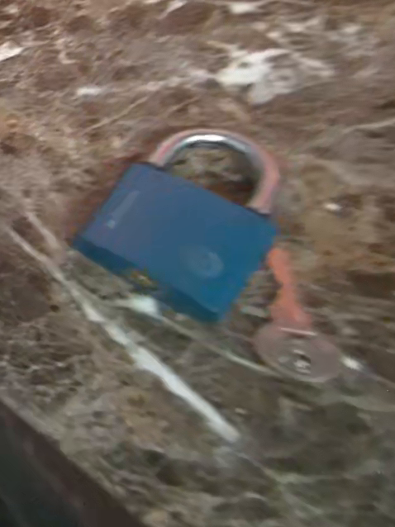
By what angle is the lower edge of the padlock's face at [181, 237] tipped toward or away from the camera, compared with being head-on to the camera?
26° toward
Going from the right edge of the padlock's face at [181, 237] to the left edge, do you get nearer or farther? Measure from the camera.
nearer
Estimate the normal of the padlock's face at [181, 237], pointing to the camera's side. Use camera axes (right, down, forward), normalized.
x=0.22, y=-0.40, z=-0.89
